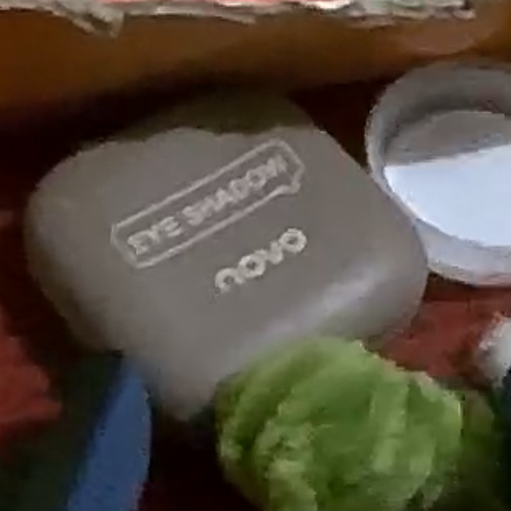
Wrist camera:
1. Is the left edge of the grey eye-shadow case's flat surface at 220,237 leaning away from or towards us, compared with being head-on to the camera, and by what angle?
3° towards us
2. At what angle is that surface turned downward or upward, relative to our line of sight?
32° upward
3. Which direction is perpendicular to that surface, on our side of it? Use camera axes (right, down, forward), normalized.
(0.07, -0.52, -0.85)
